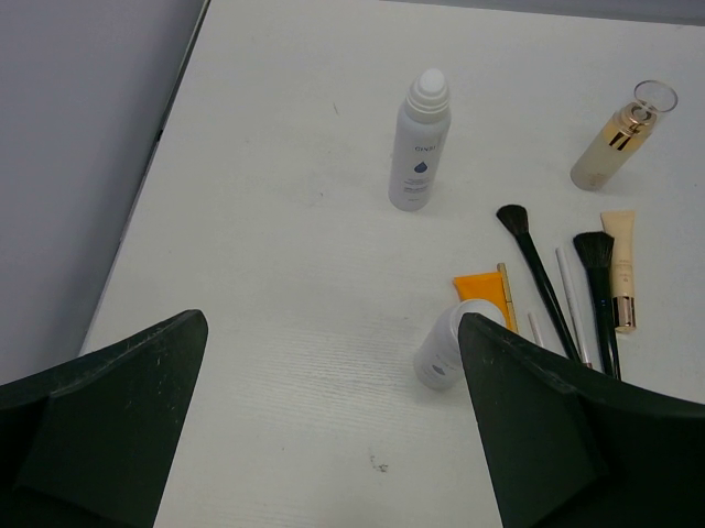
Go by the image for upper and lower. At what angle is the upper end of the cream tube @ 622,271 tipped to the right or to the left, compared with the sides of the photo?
To the left by 2°

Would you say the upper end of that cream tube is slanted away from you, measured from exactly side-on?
Yes

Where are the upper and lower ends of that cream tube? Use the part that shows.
620,210 and 624,331

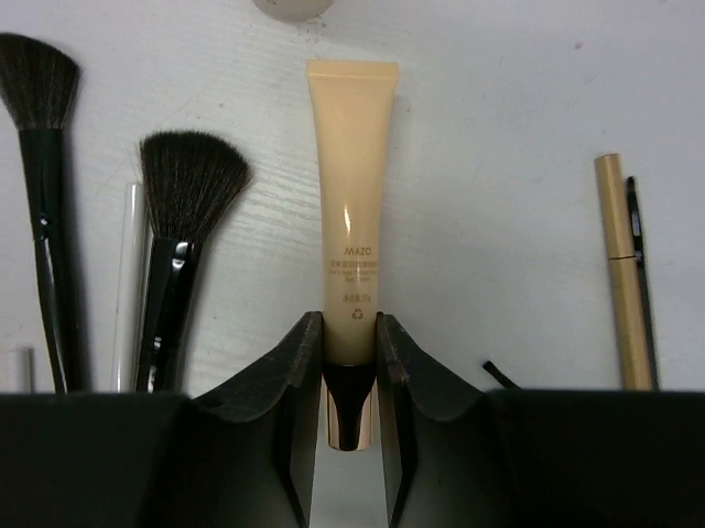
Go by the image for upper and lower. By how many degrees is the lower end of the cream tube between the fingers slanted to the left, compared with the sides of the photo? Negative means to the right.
1

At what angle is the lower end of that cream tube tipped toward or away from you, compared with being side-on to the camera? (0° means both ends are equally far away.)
Toward me by 1°

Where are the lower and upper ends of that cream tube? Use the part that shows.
347,450 and 351,61

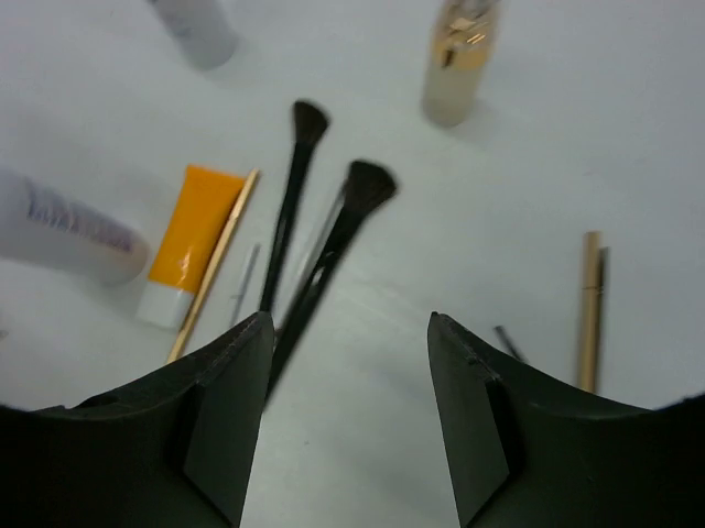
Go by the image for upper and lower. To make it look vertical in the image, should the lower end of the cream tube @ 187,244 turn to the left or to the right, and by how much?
Turn it to the right by 22°

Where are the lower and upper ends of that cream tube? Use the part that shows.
156,324 and 218,167

